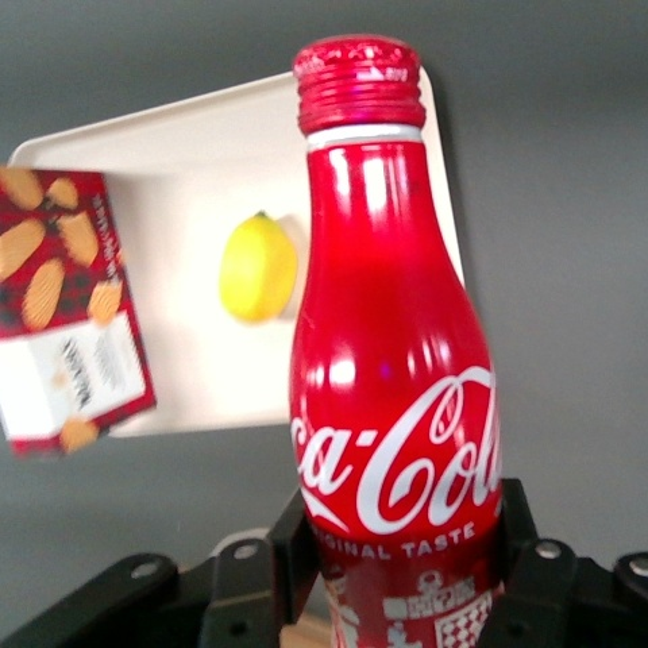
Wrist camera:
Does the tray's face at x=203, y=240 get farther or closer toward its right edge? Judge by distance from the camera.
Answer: Closer
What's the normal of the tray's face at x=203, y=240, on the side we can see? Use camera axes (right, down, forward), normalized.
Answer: (-0.40, 0.22, -0.89)
